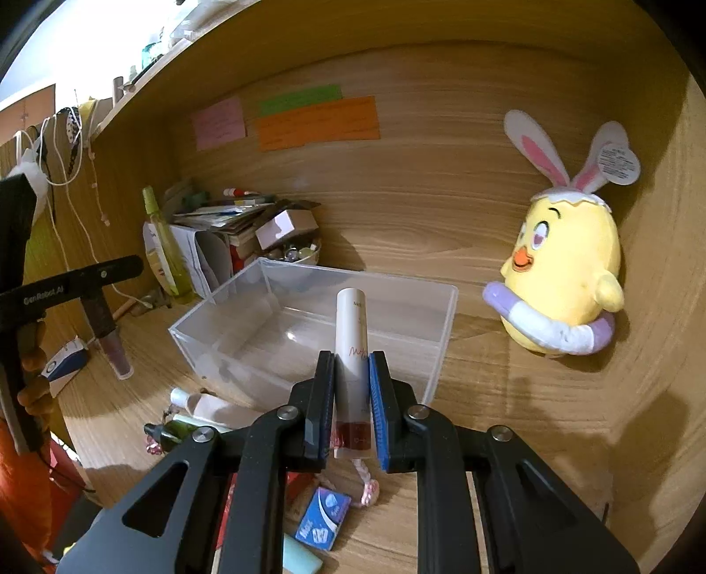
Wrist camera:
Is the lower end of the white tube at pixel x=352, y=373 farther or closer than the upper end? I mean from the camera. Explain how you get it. Ends: lower x=355, y=458; upper x=349, y=288
Axis, upper to lower (right, down, forward): (0.03, 0.77, -0.64)
Result: closer
